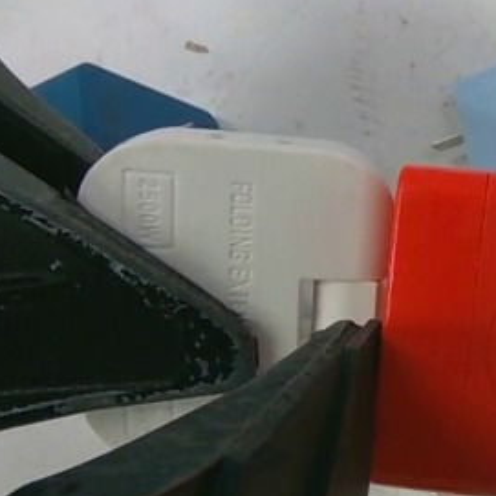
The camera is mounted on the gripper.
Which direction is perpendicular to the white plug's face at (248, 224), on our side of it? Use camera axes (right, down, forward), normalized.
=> (-0.11, 0.26, -0.96)
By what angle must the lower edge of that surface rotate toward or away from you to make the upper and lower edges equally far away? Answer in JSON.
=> {"turn": "toward", "degrees": 14}
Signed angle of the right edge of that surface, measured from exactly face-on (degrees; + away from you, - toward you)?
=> -7
